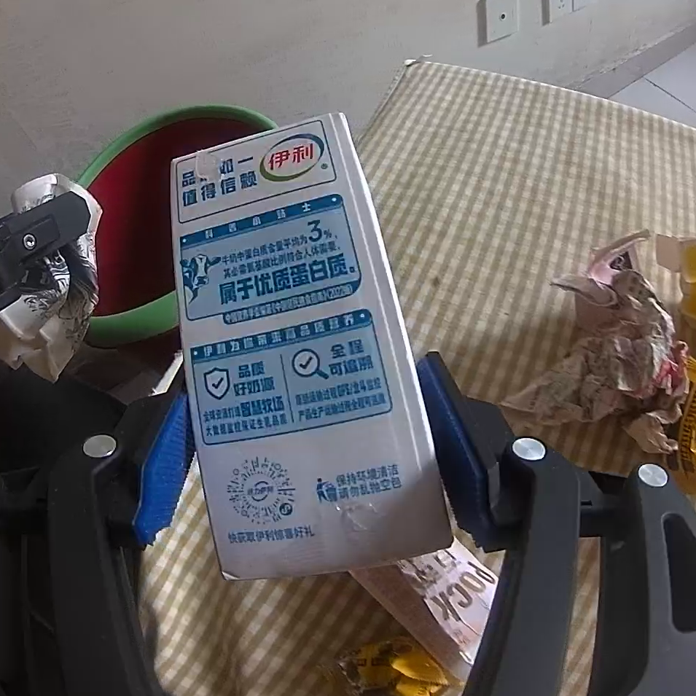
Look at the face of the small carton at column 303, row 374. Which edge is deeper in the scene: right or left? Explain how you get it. Normal (right, down, forward): (-0.11, -0.17, -0.98)
Result: Left
